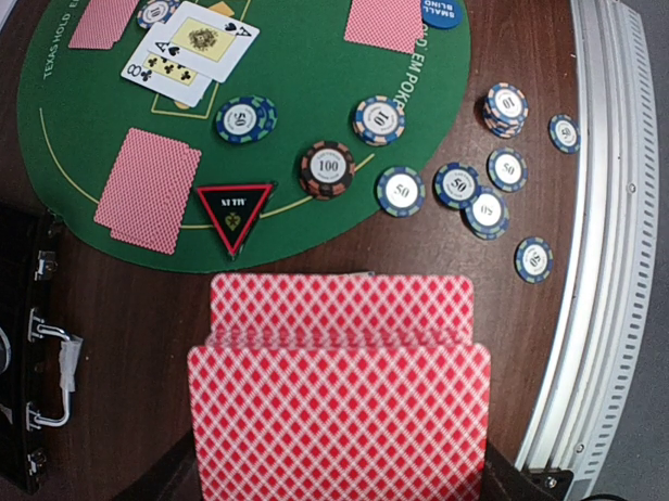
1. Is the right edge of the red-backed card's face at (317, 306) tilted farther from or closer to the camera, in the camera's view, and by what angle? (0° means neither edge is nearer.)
5° closer to the camera
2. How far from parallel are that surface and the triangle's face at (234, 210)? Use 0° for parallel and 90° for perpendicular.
10°
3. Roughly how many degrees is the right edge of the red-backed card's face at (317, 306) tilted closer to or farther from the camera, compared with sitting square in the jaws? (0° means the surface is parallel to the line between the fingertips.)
2° closer to the camera
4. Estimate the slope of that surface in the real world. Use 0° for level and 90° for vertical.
10°
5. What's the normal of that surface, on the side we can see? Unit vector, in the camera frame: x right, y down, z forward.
[-0.04, -0.19, -0.98]
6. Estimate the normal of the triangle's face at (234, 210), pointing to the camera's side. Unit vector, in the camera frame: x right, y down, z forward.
[0.04, -0.04, -1.00]
